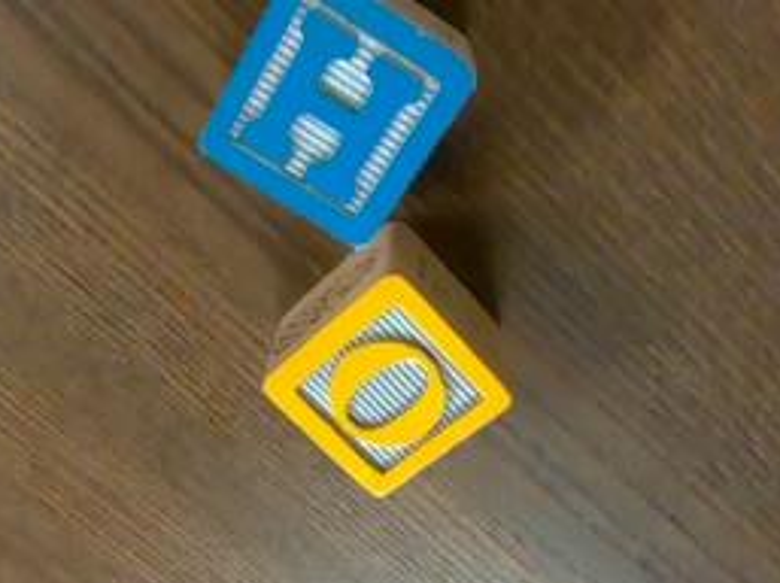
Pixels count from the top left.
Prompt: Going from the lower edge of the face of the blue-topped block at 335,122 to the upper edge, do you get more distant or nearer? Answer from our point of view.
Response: Nearer.

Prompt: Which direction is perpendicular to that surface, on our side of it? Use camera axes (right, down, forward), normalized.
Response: [-0.02, 0.34, -0.94]

